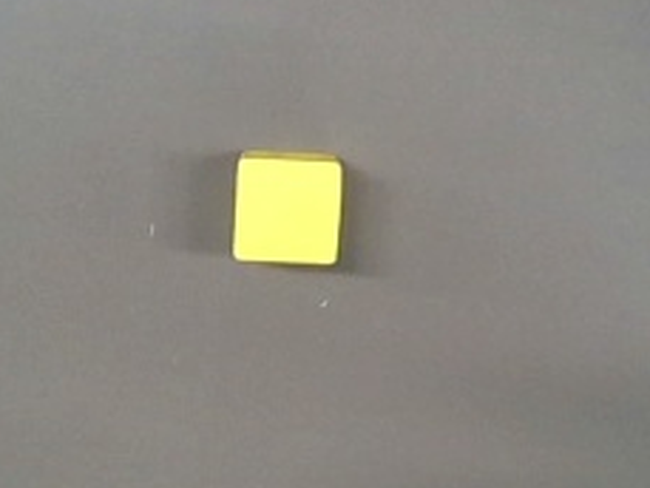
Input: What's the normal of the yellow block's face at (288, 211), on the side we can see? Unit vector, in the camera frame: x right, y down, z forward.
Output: [0.02, 0.02, -1.00]
